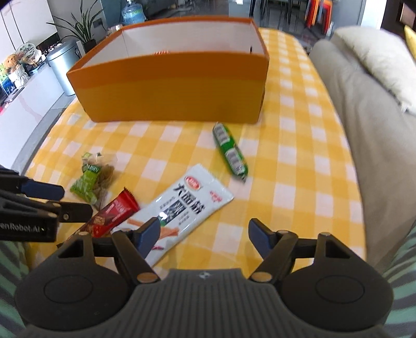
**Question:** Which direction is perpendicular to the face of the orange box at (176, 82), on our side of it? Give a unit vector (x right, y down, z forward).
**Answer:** (-0.10, 0.83, -0.54)

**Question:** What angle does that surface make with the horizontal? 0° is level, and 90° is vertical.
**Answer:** 89 deg

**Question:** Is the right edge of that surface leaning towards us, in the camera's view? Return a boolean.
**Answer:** True

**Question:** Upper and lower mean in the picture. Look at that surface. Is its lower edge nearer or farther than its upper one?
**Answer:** Farther

